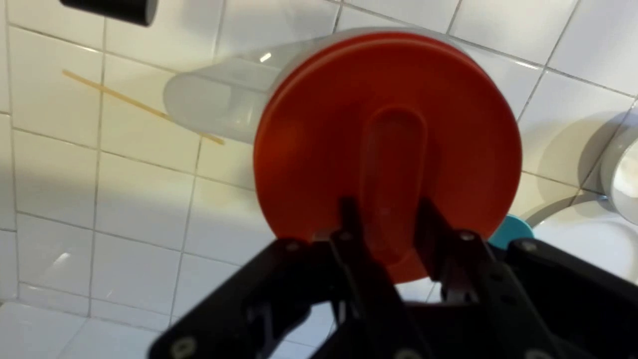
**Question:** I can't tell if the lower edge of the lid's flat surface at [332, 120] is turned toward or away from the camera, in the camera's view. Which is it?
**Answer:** away

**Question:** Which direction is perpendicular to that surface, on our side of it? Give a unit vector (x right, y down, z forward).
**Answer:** [-0.01, 0.45, -0.89]

